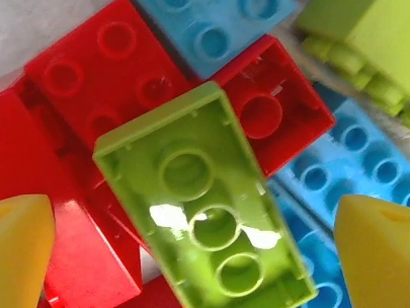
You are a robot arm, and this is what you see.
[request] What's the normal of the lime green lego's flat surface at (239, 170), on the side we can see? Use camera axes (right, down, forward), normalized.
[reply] (0.19, 0.45, -0.87)
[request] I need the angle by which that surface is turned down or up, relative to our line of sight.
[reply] down by 30°
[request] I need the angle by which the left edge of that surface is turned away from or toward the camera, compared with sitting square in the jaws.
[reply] toward by 9°
